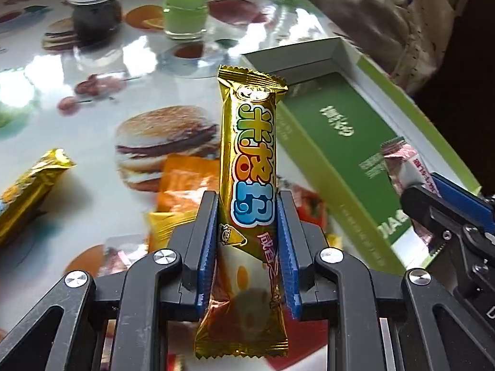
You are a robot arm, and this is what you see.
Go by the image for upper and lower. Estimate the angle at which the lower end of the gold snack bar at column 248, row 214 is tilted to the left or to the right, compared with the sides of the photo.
left by 1 degree
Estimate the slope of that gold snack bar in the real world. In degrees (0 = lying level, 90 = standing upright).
9 degrees
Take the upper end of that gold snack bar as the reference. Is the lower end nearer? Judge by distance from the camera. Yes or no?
yes
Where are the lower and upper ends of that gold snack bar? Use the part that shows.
column 244, row 359 and column 251, row 66
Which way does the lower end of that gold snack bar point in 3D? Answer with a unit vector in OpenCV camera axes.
x=-0.02, y=0.94, z=-0.33
